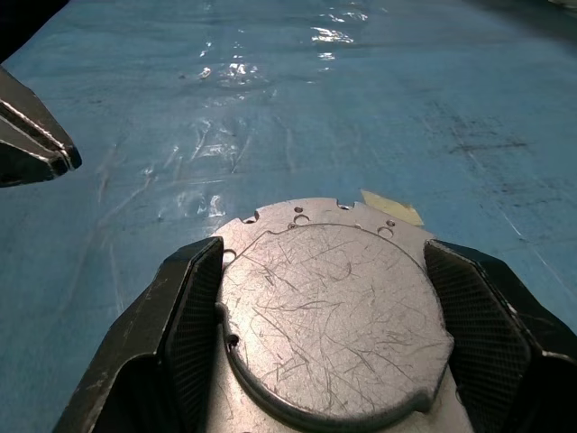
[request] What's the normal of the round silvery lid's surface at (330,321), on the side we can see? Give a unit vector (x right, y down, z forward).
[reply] [0.01, -0.75, -0.66]
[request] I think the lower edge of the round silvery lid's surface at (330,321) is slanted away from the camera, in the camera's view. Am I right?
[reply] No.
